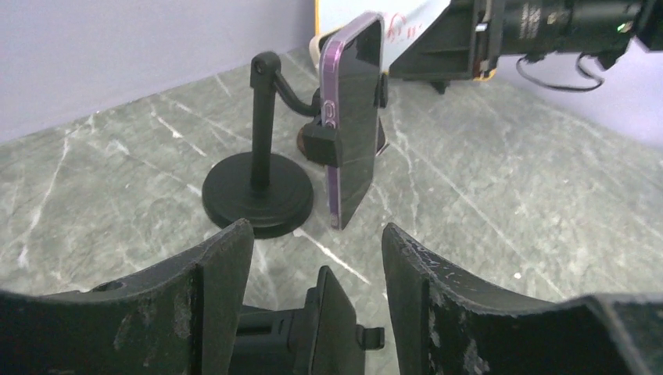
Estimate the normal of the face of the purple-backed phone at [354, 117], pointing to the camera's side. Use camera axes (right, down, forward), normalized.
[0.89, 0.28, -0.37]
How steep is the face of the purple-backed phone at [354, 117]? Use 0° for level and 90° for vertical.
77°.
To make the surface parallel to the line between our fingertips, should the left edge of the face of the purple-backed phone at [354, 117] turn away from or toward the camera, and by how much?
Turn it 63° away from the camera.
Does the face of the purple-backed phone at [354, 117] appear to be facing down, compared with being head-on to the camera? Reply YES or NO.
YES
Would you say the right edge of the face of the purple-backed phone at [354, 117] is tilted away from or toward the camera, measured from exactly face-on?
Away from the camera.
